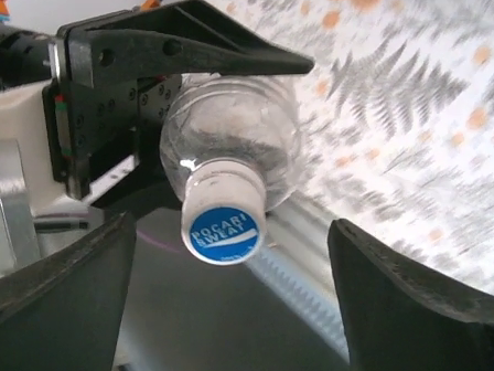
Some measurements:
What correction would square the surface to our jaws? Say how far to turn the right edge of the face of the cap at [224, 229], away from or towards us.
Turn it towards us by 1 deg.
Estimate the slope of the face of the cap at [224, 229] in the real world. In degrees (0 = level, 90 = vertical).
54 deg.
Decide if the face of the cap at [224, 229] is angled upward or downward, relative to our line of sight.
Downward.
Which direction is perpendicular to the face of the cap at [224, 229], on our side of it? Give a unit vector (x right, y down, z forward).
(0.03, 0.52, -0.85)
